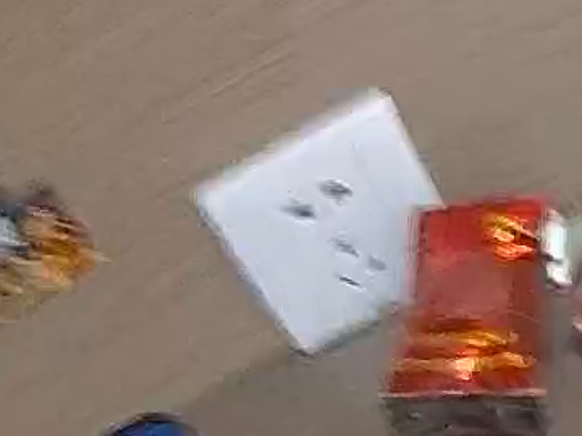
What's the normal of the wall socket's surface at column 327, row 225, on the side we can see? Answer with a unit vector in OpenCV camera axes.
x=0.00, y=0.47, z=-0.88
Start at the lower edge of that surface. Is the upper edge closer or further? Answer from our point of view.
closer
